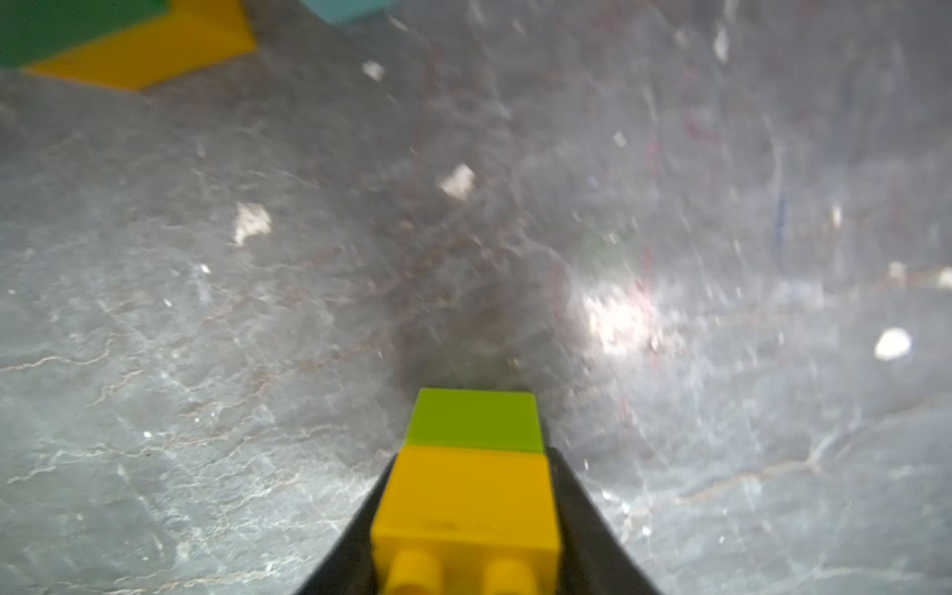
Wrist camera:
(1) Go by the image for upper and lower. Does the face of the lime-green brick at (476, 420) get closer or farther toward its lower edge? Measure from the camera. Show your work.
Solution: Normal (right, down, forward): [0.02, -0.91, -0.42]
Result: closer
